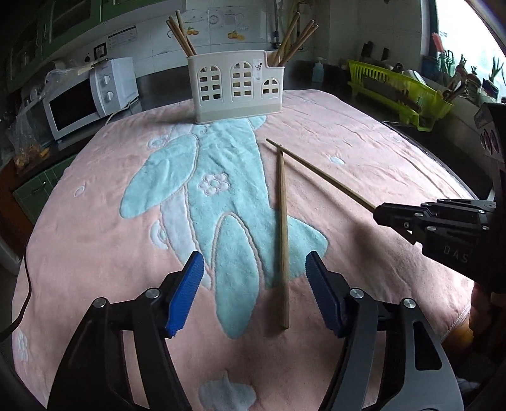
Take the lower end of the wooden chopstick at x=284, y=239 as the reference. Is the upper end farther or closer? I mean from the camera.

farther

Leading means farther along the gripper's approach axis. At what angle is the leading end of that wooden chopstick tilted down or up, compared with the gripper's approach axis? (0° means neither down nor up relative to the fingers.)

up by 31°

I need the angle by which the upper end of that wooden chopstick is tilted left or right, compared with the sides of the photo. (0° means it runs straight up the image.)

left by 2°

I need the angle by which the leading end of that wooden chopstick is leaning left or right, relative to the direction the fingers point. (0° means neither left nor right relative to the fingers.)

right by 5°

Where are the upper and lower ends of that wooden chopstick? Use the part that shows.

x=279, y=148 and x=284, y=329

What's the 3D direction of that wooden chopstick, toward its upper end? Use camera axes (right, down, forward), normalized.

[0.07, -0.72, 0.69]

